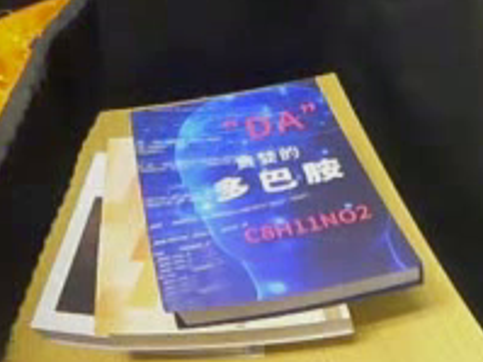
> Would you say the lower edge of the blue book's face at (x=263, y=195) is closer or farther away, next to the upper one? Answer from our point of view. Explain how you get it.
Normal (right, down, forward): x=-0.23, y=-0.63, z=-0.74
Result: closer
